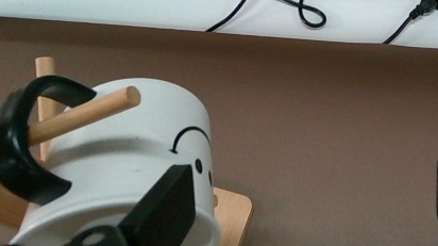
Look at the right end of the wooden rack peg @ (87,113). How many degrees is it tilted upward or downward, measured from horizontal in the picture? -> up by 22 degrees
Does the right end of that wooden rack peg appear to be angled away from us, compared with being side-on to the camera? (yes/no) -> no
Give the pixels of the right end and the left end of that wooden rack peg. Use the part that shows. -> (139,92) and (27,138)
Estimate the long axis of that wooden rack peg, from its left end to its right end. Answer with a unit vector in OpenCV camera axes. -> (0.82, -0.29, -0.49)
